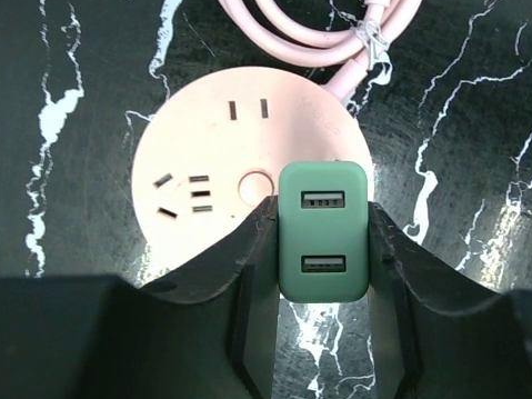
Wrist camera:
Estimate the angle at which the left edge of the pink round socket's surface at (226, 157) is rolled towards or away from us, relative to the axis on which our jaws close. 6° towards
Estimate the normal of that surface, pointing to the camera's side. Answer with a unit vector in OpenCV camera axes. (-0.04, 0.22, -0.98)
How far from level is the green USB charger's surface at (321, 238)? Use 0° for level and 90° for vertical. 18°
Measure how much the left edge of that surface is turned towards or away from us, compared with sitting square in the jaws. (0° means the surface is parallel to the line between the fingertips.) 3° away
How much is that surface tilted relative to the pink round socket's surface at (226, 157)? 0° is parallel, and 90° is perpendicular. 16°
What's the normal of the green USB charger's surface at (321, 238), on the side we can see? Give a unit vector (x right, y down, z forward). (-0.19, -0.02, -0.98)
